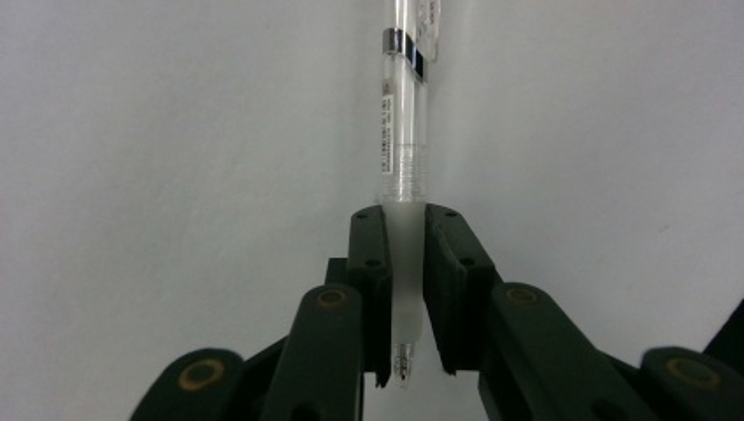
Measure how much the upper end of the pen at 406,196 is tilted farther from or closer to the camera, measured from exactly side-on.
closer by 1°
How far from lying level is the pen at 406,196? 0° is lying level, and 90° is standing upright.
2°
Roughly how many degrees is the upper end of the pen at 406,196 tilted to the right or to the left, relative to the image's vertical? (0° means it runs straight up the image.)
left by 1°
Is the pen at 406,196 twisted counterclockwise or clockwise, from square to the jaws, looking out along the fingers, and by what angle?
CCW by 1°
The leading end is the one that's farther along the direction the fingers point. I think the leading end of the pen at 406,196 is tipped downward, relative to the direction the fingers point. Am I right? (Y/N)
N
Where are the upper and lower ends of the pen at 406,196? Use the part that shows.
403,0 and 407,387
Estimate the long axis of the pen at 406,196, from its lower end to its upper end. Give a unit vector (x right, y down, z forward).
[-0.02, -1.00, -0.05]
